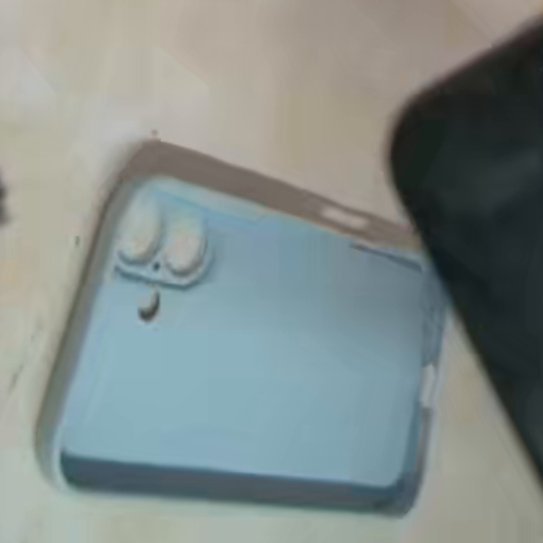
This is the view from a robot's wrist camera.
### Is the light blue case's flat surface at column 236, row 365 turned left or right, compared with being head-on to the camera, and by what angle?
39° right

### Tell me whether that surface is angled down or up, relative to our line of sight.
Down

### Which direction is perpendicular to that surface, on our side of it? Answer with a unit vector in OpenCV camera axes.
x=0.64, y=0.11, z=-0.76

